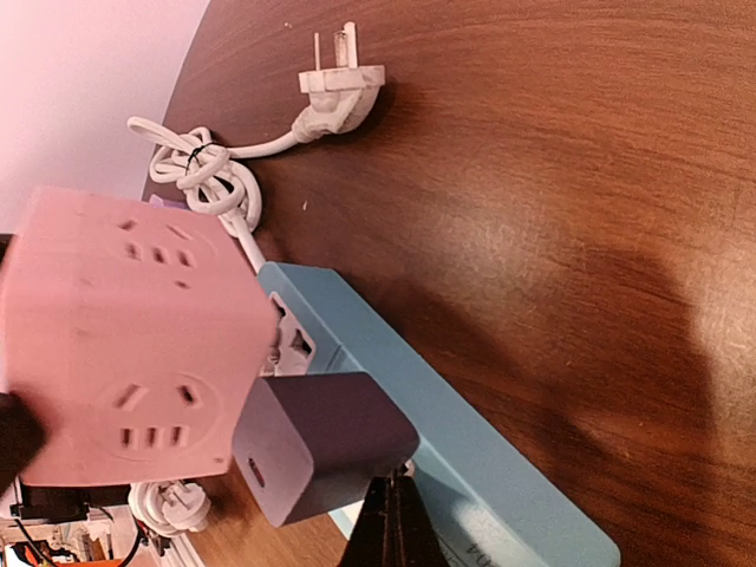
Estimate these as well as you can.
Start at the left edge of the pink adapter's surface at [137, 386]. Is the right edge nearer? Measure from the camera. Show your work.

Normal (right, down, forward): (0.59, 0.48, -0.65)
Result: No

